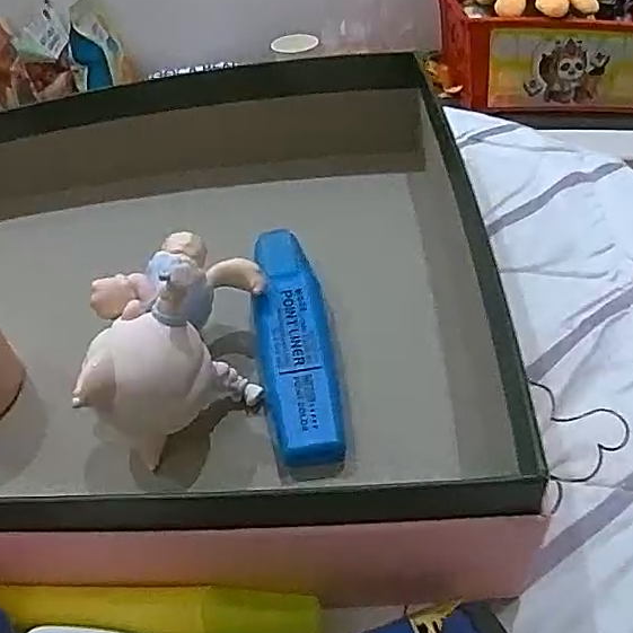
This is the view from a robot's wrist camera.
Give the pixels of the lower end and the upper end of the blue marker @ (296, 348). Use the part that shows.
(312, 467) and (279, 229)
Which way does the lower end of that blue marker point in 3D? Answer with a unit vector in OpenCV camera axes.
x=0.12, y=0.74, z=-0.66
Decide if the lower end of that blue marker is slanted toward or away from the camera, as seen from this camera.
toward the camera
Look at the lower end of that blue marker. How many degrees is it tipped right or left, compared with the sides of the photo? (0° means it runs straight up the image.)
8° right
